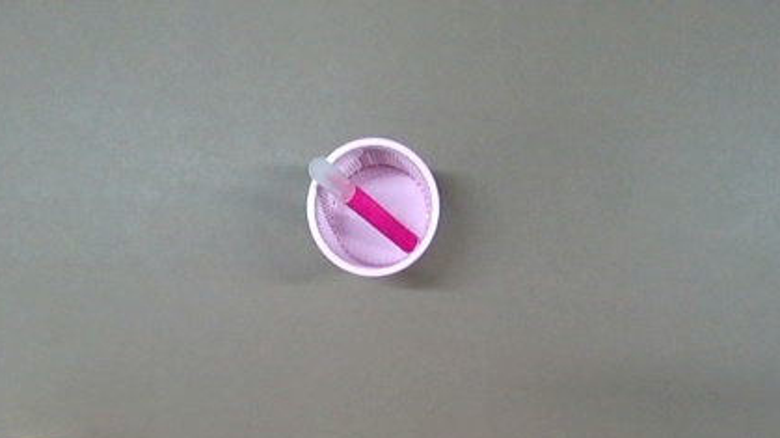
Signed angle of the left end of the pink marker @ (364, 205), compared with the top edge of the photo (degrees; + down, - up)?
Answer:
-39
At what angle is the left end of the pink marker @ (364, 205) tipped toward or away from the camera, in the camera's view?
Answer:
Toward the camera by 47 degrees.
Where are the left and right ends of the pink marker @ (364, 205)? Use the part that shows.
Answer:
(311, 162) and (415, 247)
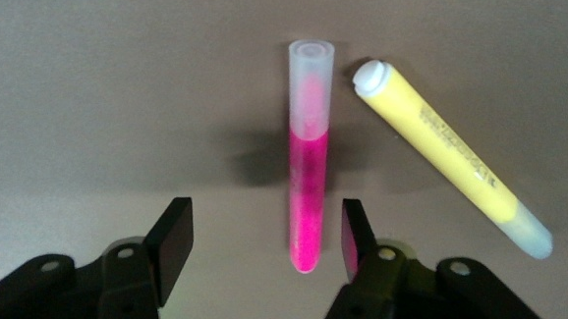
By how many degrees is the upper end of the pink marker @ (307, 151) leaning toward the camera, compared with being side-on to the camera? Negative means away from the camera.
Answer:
48
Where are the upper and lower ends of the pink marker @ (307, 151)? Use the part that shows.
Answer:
(313, 40) and (301, 273)
